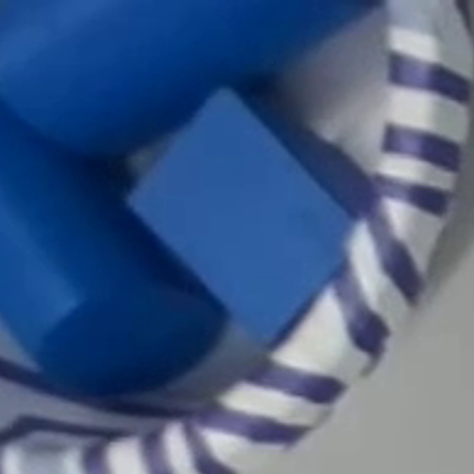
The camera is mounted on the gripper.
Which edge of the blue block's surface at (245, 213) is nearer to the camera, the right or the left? The right edge.
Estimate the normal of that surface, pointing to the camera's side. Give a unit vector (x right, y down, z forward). x=-0.69, y=-0.15, z=-0.71
